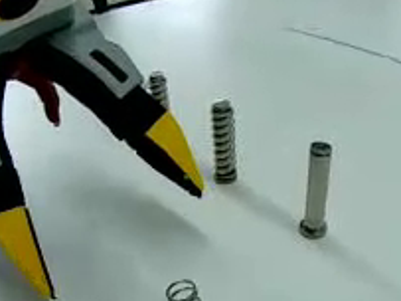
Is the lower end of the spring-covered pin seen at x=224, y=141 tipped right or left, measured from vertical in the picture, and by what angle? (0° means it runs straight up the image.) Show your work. Ends: lower x=226, y=183; upper x=222, y=100
Result: Right by 3 deg
